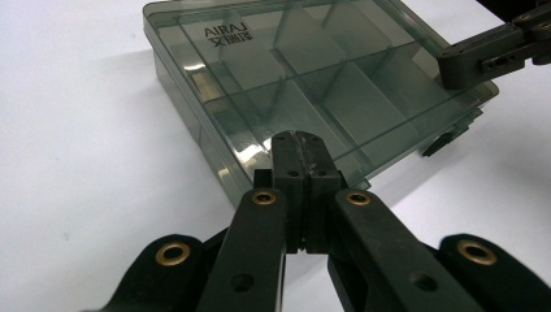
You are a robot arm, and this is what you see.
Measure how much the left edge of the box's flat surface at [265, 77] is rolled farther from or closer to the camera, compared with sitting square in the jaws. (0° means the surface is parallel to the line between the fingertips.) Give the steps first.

Normal (right, down, forward): [0.30, -0.51, -0.80]
Line between the fingertips: [1.00, 0.01, 0.00]
Result: 17° closer

